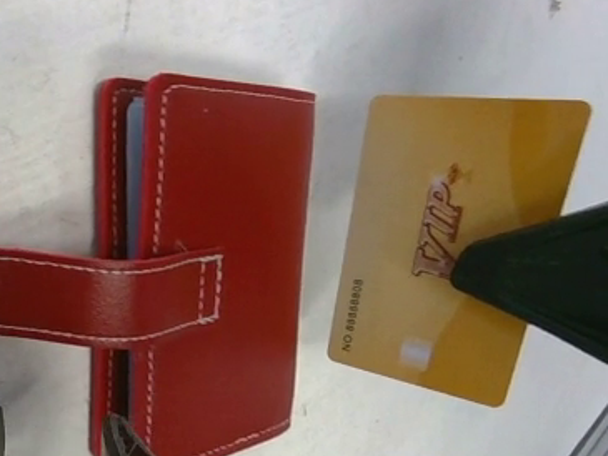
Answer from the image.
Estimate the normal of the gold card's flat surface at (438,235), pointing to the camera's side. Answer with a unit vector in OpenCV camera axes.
x=-0.41, y=0.14, z=-0.90
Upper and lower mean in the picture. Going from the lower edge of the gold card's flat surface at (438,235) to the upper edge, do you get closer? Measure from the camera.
yes
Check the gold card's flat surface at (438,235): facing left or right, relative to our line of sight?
left
